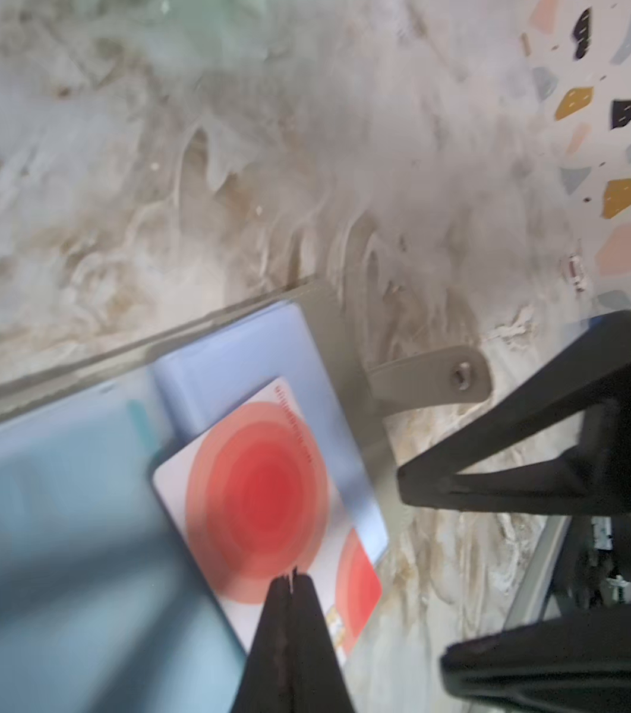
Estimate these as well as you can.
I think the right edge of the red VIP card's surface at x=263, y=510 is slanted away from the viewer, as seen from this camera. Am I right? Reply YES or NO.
YES
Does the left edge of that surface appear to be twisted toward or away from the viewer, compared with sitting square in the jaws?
toward the viewer
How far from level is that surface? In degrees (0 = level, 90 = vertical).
0°
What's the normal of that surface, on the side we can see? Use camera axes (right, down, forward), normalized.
(0.68, -0.19, -0.71)
